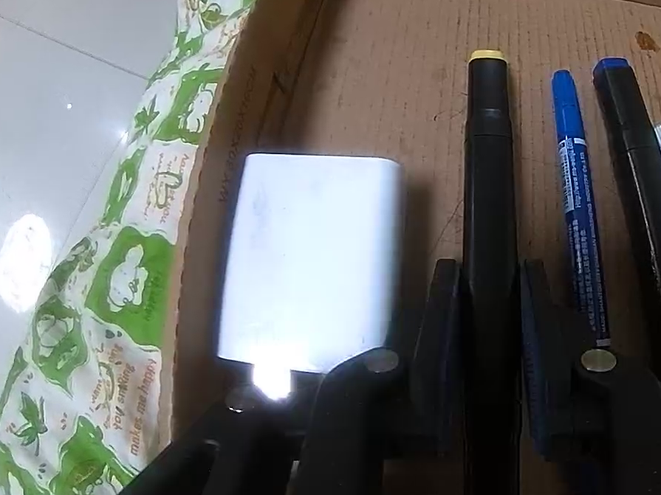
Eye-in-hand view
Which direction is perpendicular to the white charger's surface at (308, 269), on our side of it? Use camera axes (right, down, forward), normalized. [-0.24, -0.24, -0.94]
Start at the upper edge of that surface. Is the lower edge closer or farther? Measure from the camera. closer
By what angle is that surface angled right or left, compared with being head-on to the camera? 17° left
